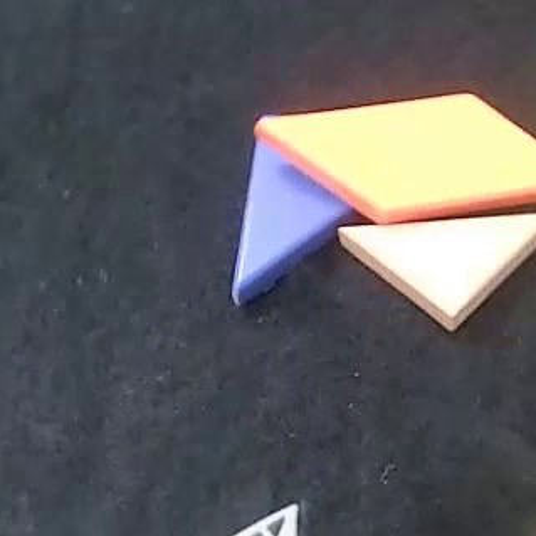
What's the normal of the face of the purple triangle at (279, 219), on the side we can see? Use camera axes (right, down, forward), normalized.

x=-0.21, y=-0.41, z=-0.89

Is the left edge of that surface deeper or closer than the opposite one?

Deeper

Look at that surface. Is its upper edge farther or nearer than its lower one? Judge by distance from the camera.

Farther

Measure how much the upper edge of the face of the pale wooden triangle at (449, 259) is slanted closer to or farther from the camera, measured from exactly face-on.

Farther from the camera by 27 deg

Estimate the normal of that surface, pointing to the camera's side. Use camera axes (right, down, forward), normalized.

x=-0.19, y=-0.44, z=-0.88

